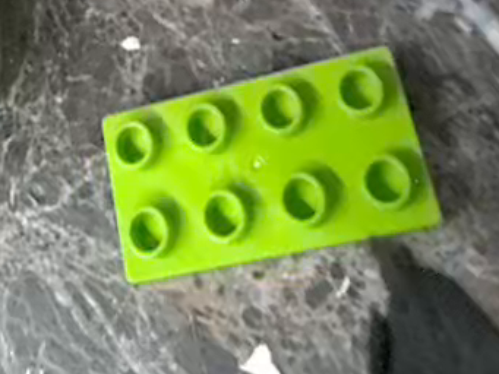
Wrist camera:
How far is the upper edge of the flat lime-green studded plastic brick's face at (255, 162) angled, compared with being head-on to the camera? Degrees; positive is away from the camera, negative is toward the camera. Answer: 6
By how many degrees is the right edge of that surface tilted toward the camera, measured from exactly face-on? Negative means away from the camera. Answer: 14
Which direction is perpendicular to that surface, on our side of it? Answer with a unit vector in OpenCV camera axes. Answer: (-0.24, -0.09, -0.97)
